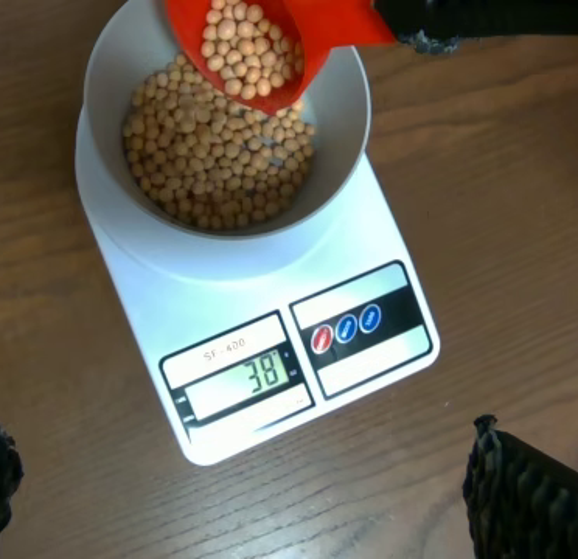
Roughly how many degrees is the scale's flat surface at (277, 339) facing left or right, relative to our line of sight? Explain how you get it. Normal (right, down, forward): x=0.23, y=-0.01, z=-0.97
Result: 12 degrees right
